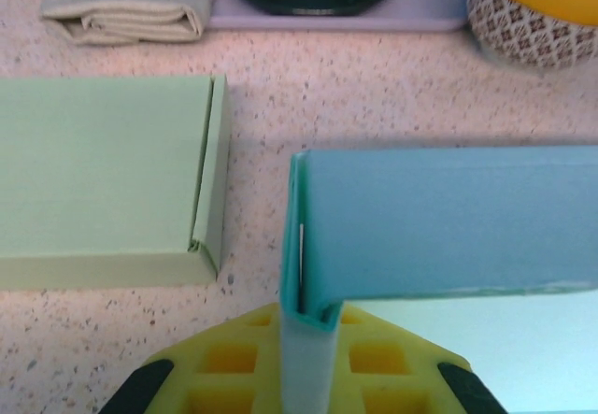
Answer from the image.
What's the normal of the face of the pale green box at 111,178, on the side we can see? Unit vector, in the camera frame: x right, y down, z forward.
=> x=0.01, y=-0.45, z=-0.89
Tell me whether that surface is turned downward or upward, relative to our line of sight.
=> up
